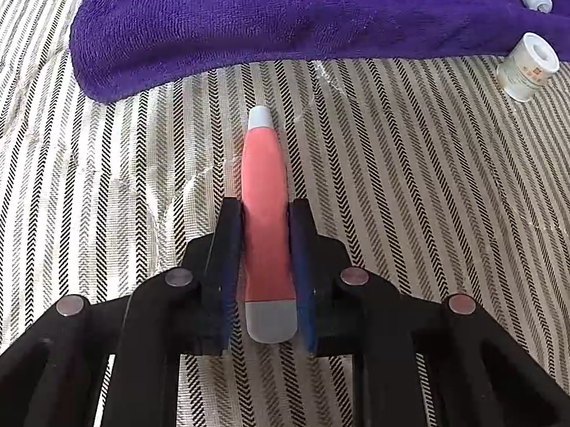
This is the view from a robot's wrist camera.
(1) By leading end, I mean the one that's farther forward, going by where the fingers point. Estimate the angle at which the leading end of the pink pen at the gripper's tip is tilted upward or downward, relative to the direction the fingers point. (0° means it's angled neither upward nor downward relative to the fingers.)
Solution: Up by 43 degrees.
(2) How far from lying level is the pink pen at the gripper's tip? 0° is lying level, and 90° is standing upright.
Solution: 2 degrees.
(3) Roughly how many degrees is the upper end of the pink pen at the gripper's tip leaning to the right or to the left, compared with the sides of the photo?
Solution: Left by 2 degrees.
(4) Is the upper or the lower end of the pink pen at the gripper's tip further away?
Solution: Upper.
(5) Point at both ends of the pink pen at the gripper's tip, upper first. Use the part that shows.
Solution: x=261, y=106 and x=271, y=343
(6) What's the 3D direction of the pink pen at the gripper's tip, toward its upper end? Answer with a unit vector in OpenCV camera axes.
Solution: (-0.06, -0.96, 0.28)
